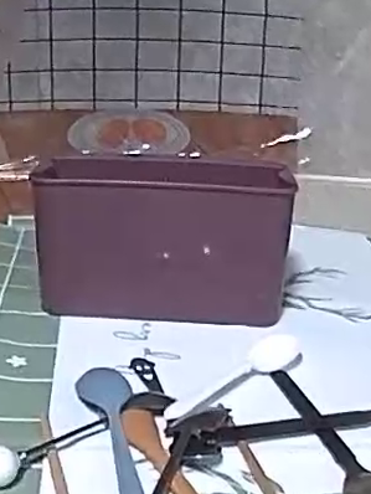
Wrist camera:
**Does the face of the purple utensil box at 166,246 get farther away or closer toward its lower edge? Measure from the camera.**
Farther away.

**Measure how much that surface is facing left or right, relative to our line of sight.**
2 degrees left.

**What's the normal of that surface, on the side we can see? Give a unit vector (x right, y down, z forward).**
(-0.02, 0.36, -0.93)

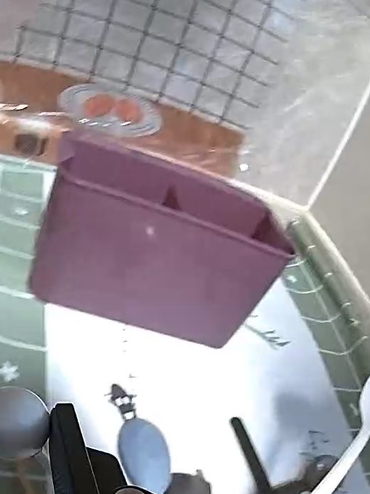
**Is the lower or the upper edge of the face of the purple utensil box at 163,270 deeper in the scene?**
Lower.

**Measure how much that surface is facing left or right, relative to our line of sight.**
8 degrees right.

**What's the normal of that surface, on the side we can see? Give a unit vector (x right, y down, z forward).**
(0.15, 0.60, -0.79)

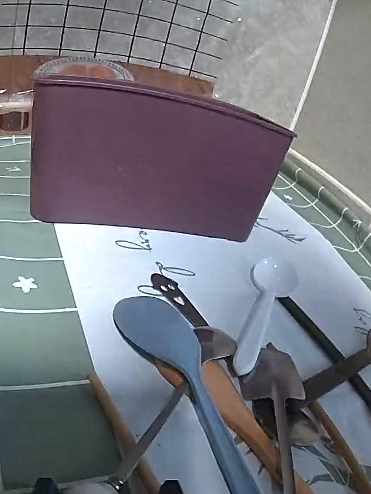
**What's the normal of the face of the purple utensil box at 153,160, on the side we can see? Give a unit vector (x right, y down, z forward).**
(0.28, 0.57, -0.77)

